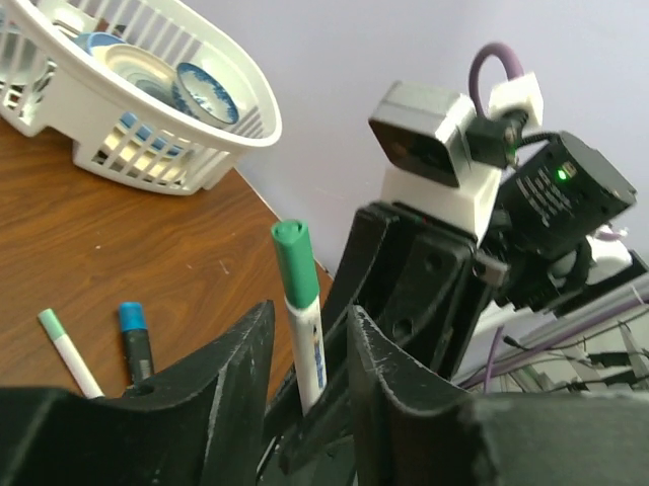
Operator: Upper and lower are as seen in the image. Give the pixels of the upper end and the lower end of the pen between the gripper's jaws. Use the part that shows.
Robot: (290, 219) and (317, 411)
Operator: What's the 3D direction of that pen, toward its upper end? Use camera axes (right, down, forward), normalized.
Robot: (-0.06, -0.77, -0.63)
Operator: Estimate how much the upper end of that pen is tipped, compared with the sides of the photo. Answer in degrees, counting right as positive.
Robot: -8
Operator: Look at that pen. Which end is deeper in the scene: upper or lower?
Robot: the lower end
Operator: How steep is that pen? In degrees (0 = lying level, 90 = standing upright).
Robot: 43 degrees
